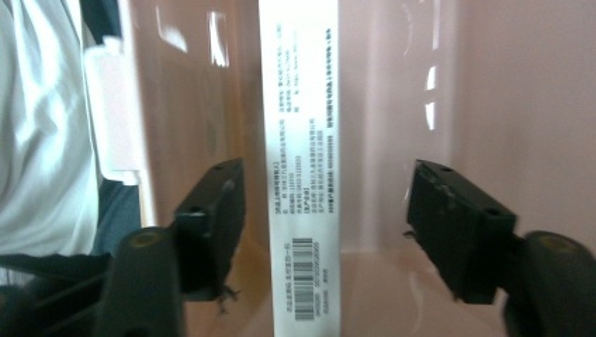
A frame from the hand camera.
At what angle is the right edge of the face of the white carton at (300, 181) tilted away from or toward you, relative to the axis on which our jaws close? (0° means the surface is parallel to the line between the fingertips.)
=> 0°
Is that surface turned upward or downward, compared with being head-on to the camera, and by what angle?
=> down by 12°
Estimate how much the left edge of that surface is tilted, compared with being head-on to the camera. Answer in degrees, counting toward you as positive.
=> 0
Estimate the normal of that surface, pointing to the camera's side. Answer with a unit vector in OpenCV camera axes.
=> (0.00, 0.17, -0.99)
